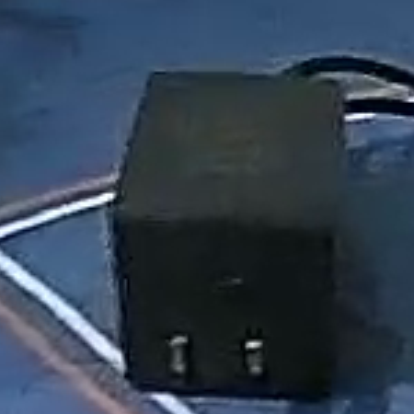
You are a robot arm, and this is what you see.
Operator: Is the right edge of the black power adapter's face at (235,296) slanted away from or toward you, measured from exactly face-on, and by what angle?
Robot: 3° toward me.
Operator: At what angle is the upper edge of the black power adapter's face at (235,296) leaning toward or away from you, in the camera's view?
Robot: 29° toward me.
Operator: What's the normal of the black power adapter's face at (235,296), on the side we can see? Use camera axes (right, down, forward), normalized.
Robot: x=-0.05, y=0.44, z=-0.89
